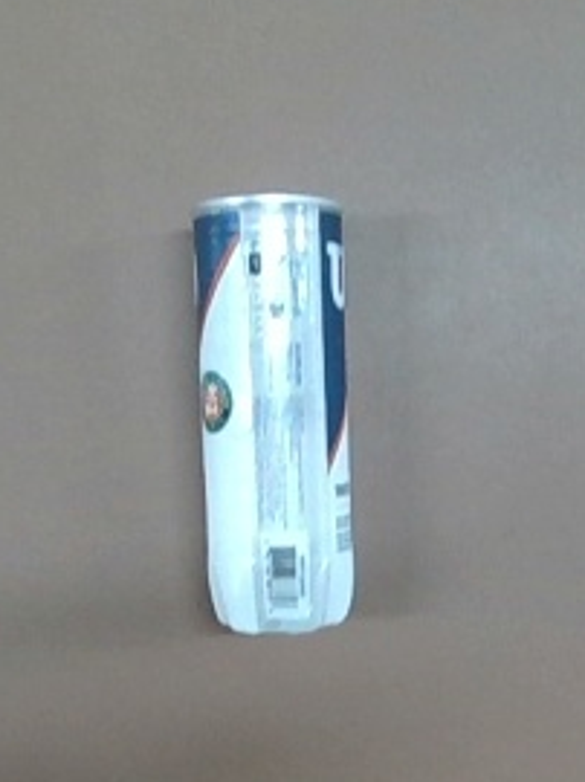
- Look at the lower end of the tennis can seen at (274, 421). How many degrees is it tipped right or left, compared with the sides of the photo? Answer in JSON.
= {"direction": "right", "degrees": 4}
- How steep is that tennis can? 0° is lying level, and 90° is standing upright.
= 0°
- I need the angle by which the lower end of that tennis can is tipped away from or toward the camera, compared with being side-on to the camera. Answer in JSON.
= {"direction": "away", "degrees": 2}
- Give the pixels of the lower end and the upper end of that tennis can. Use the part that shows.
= (287, 633) and (260, 196)
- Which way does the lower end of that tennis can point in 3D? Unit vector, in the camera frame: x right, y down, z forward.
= x=0.06, y=1.00, z=0.00
